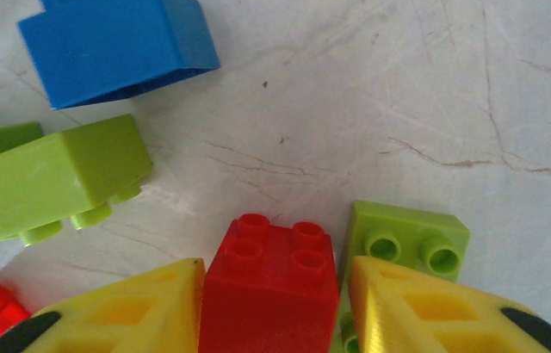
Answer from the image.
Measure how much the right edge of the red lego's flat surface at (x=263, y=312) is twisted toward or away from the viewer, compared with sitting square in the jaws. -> Toward by 3°
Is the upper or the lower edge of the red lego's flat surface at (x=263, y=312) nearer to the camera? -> Upper
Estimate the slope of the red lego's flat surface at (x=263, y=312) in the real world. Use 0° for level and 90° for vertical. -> 2°
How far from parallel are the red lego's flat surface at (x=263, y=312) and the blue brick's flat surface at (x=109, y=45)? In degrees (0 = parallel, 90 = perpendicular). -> 3°
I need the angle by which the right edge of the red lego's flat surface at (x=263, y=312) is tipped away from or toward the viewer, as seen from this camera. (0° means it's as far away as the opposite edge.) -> Toward by 6°
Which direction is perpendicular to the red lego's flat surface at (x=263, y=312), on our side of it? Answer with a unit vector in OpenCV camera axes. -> [-0.05, 0.32, -0.95]
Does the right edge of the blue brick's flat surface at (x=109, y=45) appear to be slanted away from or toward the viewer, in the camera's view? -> Toward
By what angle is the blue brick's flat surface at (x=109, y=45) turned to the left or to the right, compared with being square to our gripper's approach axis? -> Left by 5°
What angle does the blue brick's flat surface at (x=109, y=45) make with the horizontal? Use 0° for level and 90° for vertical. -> 1°
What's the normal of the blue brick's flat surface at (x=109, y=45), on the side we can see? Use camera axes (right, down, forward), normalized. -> [-0.09, 0.29, -0.95]
